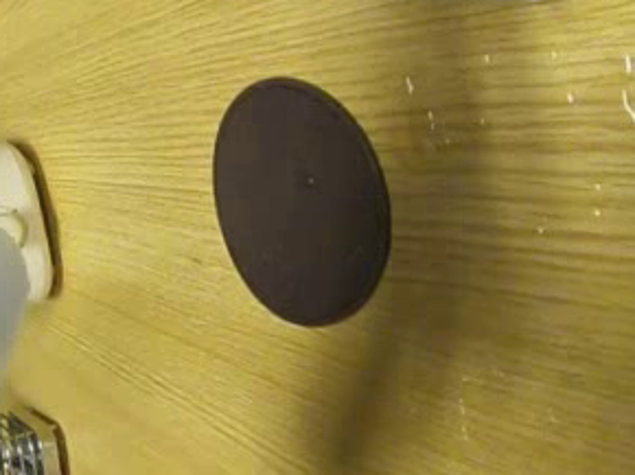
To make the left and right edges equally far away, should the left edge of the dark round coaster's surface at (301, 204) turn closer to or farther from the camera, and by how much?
turn it closer to the camera by 46 degrees
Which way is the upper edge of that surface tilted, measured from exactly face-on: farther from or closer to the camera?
closer
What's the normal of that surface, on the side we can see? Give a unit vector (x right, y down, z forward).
[-0.70, 0.18, -0.69]
